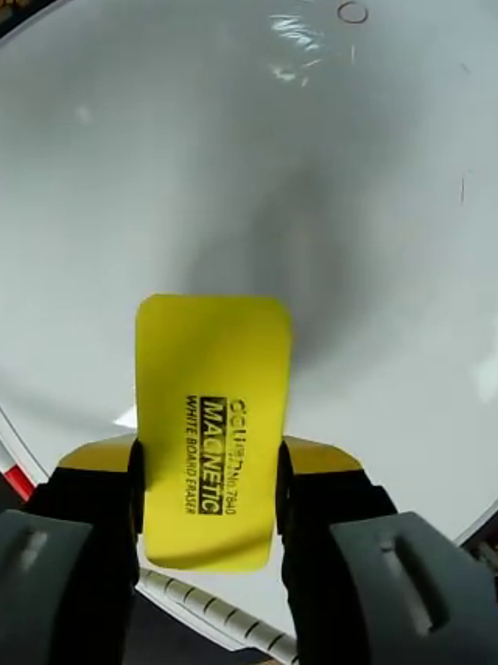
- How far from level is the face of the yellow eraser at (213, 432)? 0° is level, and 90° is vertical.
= 3°
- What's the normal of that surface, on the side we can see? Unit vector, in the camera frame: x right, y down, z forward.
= [0.08, 0.07, -0.99]
